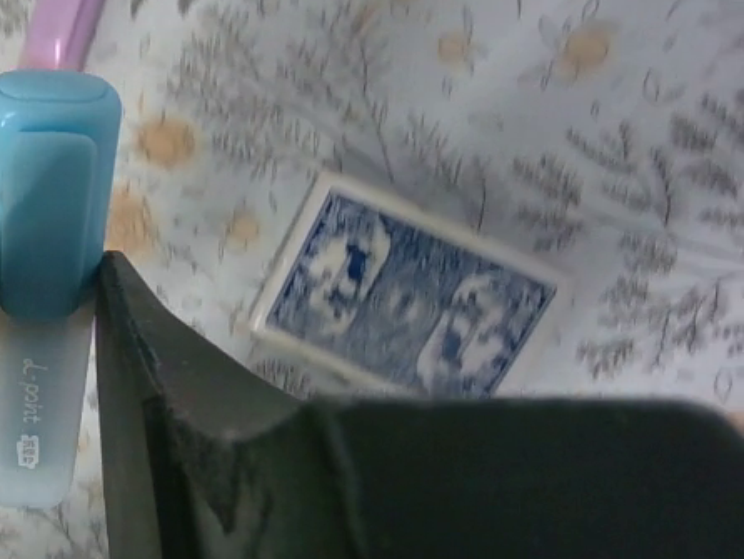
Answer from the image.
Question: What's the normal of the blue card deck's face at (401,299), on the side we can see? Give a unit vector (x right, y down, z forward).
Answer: [0.16, 0.24, -0.96]

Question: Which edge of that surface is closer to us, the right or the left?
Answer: left

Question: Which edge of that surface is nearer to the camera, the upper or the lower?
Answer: upper

